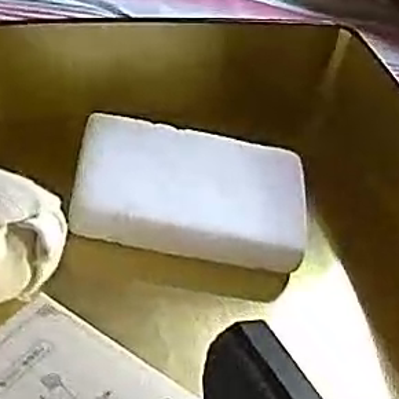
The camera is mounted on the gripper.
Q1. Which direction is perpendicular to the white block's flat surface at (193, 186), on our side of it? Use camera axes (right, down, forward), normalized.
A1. x=0.28, y=-0.62, z=-0.73

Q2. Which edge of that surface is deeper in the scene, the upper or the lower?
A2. the upper edge

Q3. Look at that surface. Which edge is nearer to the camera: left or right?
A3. the left edge

